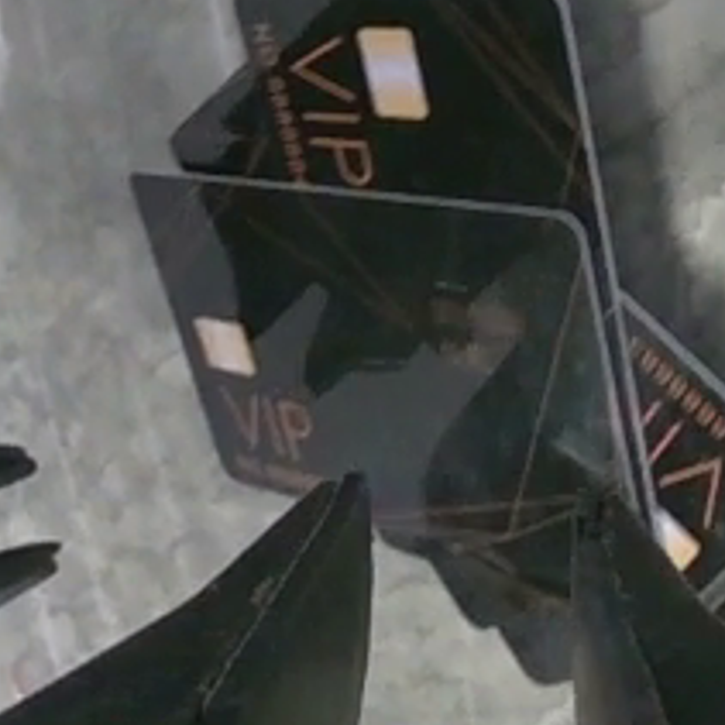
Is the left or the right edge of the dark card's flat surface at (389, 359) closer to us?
the right edge
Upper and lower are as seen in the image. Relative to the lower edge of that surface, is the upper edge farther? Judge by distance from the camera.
no
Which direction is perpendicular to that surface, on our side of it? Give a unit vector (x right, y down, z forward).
(-0.67, 0.46, -0.58)
